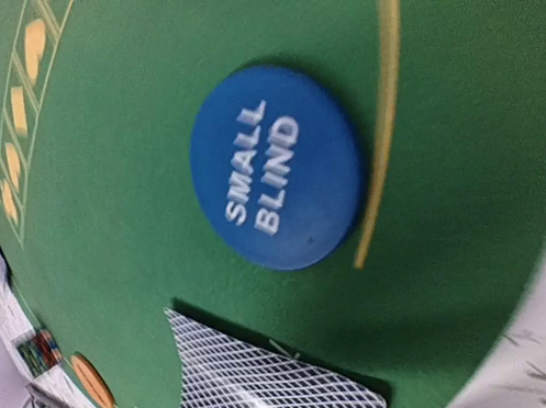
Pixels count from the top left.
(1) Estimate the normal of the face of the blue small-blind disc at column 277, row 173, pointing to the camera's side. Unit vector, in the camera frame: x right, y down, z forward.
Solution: (-0.56, 0.27, -0.78)
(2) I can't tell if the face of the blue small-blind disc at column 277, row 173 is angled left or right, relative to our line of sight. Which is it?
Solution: Left.
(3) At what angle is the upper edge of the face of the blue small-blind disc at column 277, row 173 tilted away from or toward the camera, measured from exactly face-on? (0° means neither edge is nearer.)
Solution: Toward by 14°.
